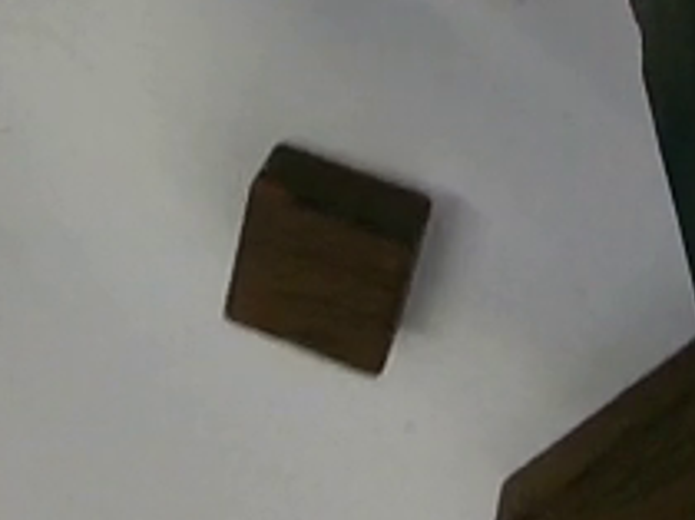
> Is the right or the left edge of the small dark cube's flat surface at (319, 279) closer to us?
the right edge
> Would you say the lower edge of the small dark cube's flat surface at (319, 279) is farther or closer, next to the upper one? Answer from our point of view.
farther
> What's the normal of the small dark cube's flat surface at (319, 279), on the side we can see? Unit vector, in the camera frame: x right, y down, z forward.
(-0.27, 0.53, -0.80)
